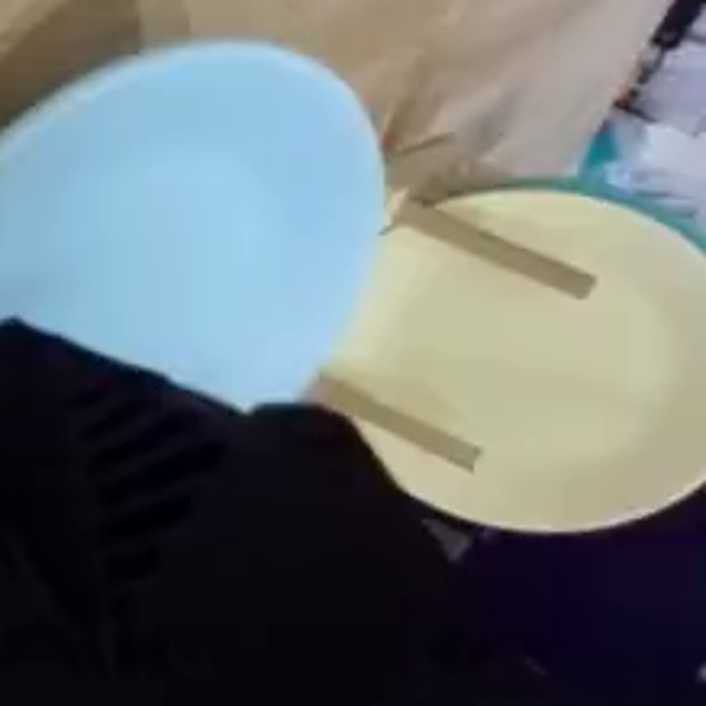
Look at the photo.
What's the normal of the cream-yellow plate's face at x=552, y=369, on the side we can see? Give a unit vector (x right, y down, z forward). [-0.13, 0.29, -0.95]
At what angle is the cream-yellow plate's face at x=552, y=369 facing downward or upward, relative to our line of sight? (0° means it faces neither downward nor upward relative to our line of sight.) downward by 17°
